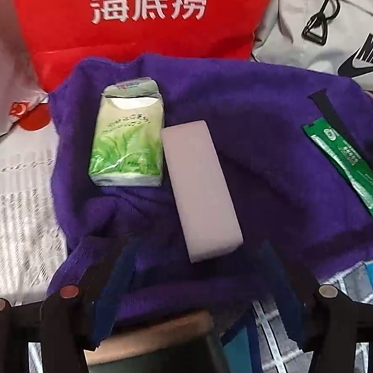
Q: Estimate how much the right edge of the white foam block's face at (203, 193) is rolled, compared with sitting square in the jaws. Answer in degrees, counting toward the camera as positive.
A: -10
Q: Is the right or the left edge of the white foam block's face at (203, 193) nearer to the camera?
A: Left
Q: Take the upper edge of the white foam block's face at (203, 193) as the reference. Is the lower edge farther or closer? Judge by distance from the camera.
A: Closer
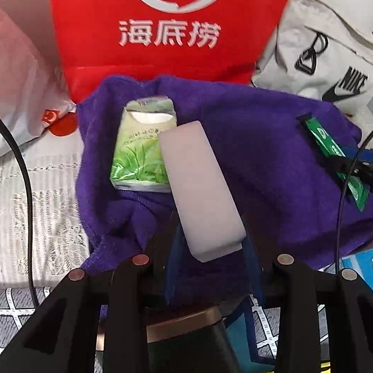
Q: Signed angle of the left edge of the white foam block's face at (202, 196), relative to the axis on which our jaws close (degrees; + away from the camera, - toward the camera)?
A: -1
